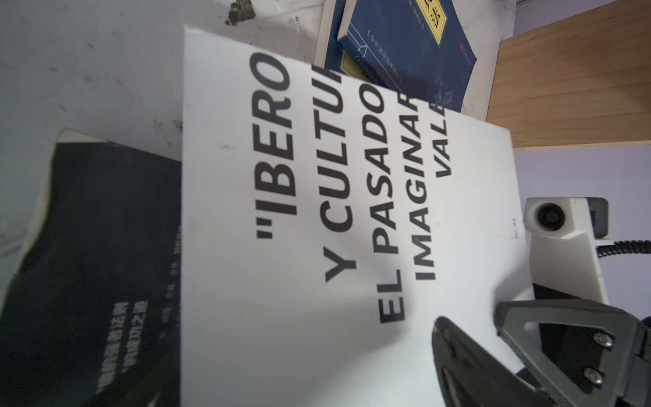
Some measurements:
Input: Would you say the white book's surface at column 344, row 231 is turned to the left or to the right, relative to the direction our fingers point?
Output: Right
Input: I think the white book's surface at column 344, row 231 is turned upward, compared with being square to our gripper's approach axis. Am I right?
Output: Yes
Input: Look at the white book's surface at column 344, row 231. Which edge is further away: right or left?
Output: Right
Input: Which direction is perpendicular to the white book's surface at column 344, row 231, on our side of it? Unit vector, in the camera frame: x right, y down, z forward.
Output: [0.51, -0.12, -0.85]
